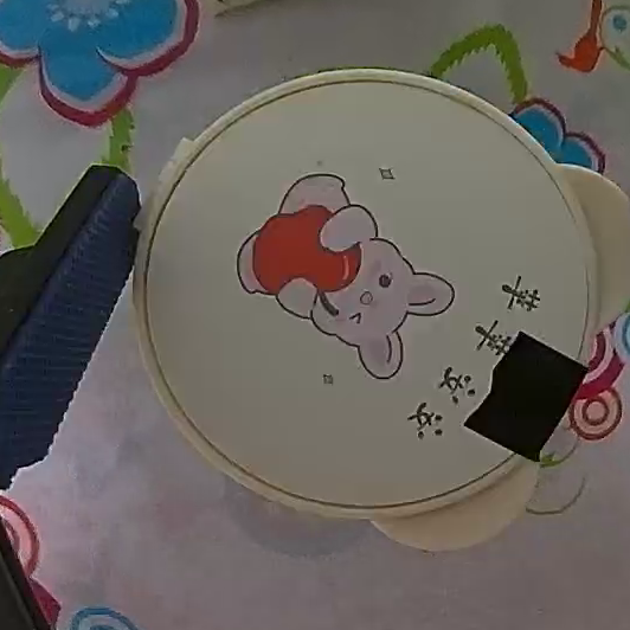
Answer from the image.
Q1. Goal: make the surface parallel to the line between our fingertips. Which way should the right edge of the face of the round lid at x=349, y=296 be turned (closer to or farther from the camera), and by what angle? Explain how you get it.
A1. Normal (right, down, forward): x=-0.07, y=0.05, z=-1.00
Line between the fingertips: x=1.00, y=0.02, z=-0.07
Result: 0°

